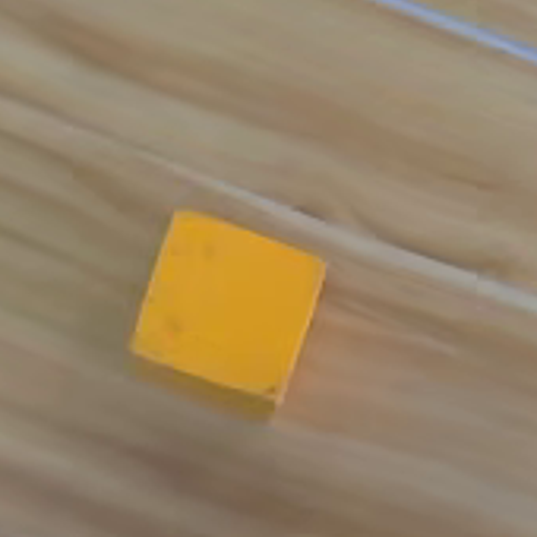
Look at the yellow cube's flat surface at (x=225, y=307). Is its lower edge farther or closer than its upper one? closer
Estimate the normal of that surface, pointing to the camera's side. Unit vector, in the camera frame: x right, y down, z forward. (0.08, -0.25, -0.97)
